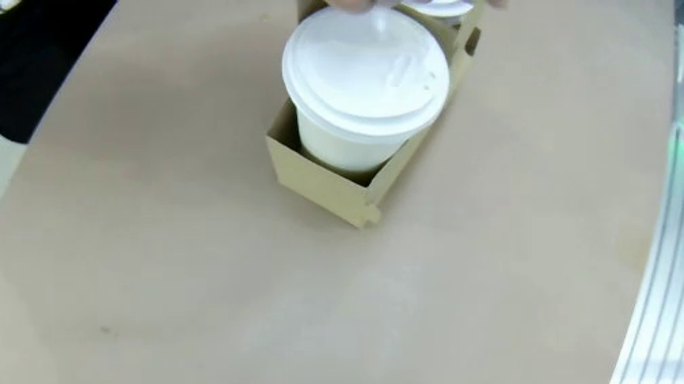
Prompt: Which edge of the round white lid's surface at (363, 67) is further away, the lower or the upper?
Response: the upper edge

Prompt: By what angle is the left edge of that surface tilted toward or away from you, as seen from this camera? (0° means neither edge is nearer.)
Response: 7 degrees toward me

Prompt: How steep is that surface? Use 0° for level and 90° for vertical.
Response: 5 degrees

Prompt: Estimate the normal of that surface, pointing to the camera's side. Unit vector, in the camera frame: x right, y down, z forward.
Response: (0.07, -0.25, -0.97)

